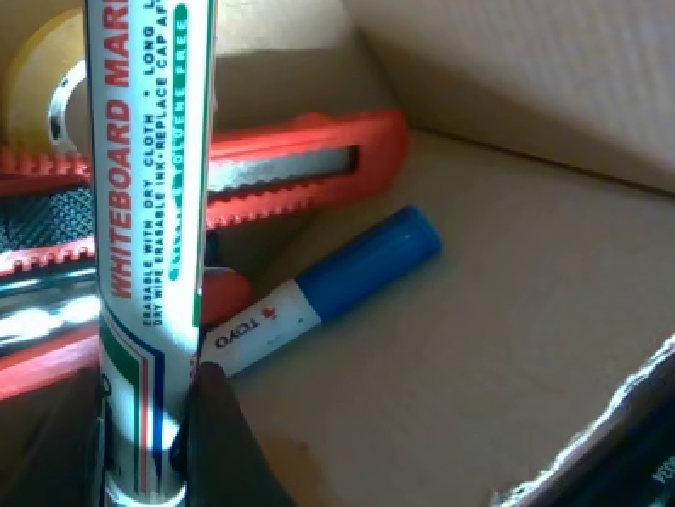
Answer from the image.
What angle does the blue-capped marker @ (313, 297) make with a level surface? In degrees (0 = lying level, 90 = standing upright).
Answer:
13 degrees
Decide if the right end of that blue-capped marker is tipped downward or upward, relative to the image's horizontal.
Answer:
upward
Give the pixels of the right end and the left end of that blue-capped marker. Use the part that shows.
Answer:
(432, 226) and (202, 363)
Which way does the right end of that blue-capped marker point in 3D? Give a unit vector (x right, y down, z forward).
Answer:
(0.84, -0.54, 0.06)
